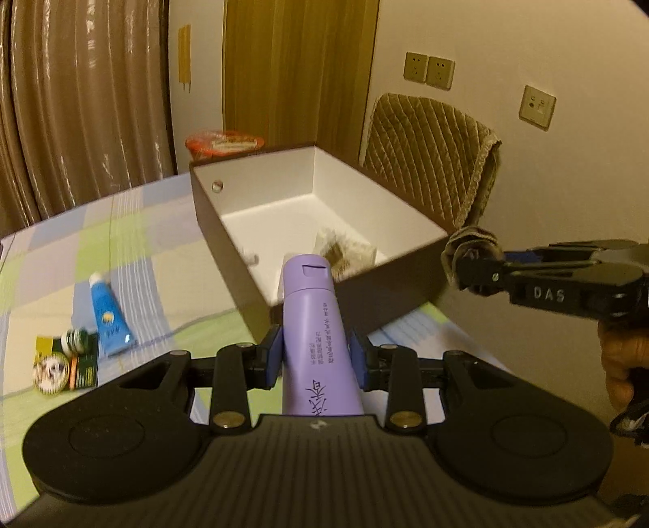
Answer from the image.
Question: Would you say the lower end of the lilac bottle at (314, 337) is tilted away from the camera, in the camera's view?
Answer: no

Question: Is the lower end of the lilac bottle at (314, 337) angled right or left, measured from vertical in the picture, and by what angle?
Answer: right by 6 degrees

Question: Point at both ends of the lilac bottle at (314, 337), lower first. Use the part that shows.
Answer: (323, 420) and (305, 254)

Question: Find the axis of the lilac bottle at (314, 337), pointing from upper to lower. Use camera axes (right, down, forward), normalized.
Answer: x=0.11, y=0.67, z=-0.73

